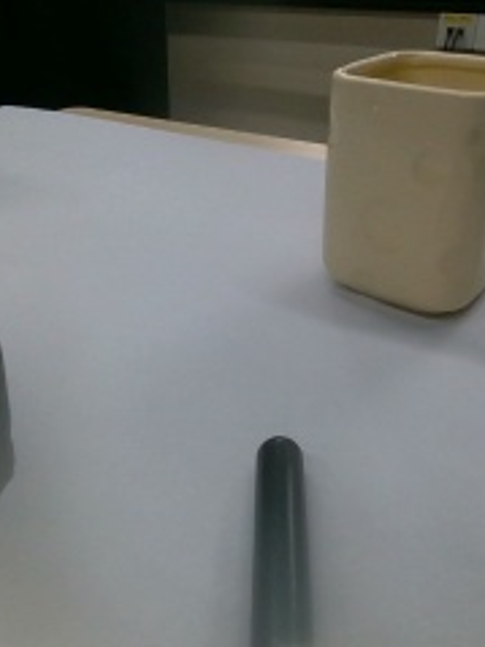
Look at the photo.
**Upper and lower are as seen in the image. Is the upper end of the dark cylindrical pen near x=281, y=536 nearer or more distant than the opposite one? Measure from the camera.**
more distant

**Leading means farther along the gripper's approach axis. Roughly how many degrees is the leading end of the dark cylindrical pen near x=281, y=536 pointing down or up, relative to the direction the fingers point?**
up by 17°

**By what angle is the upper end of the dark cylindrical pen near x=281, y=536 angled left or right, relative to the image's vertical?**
left by 2°

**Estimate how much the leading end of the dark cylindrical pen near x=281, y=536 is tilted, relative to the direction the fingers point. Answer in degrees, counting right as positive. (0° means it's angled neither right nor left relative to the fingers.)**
2

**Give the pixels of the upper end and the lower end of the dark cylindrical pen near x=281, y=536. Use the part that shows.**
x=277, y=437 and x=285, y=646

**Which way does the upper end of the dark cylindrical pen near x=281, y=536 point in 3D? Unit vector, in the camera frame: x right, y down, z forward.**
[0.02, -0.57, 0.82]

